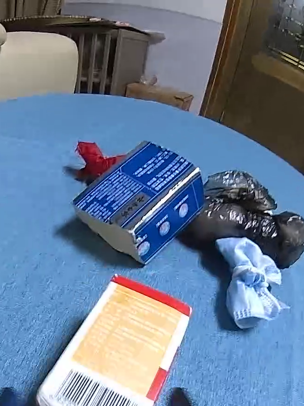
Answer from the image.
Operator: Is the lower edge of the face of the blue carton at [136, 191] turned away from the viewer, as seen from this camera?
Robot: No
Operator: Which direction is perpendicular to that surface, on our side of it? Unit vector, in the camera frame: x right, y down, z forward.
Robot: (-0.02, -0.61, -0.79)
